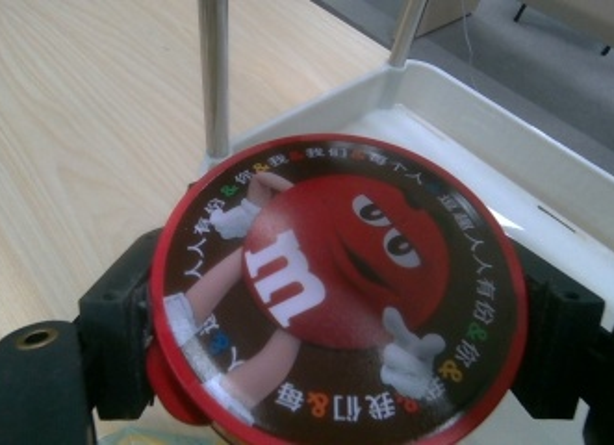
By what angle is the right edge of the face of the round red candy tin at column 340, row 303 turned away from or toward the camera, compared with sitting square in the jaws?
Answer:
Away from the camera by 2°
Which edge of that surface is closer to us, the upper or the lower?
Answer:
The lower edge
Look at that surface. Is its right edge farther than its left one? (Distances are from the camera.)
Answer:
Yes
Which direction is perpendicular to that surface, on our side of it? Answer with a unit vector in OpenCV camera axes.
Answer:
[0.10, -0.54, -0.83]
